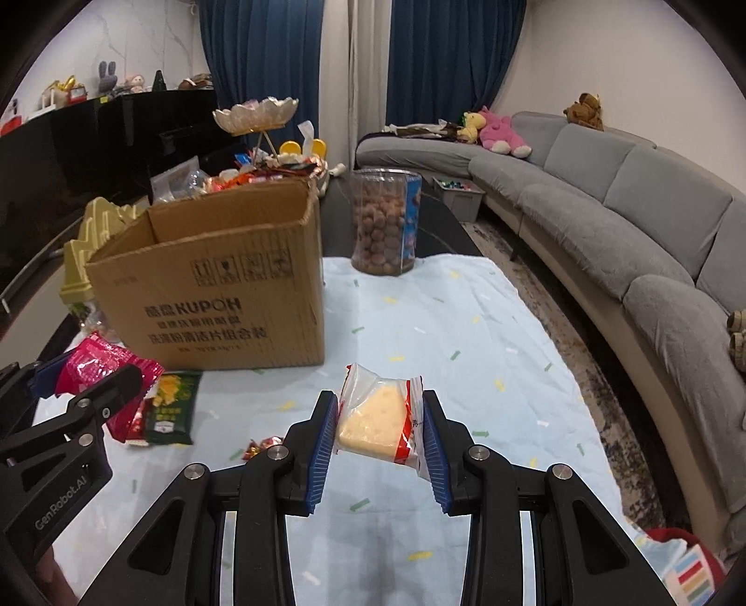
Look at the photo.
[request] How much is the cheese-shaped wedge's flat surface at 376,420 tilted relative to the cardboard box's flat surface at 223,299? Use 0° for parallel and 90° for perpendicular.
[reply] 89°.
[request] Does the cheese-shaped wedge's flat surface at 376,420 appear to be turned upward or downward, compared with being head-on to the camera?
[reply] Up.
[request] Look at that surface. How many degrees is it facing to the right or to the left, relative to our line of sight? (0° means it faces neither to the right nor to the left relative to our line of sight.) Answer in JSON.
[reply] {"direction": "left", "degrees": 7}
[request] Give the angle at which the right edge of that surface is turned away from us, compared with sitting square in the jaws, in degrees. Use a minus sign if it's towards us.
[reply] -6
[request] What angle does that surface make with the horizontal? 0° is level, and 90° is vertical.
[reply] 7°.
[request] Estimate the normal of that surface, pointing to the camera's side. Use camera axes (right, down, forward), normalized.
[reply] (-0.12, -0.75, -0.65)
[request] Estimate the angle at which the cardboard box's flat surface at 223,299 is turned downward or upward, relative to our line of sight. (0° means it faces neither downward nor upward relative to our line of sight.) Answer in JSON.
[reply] {"direction": "down", "degrees": 39}
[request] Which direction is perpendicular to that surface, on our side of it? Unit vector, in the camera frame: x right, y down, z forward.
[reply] (0.13, 0.62, -0.77)
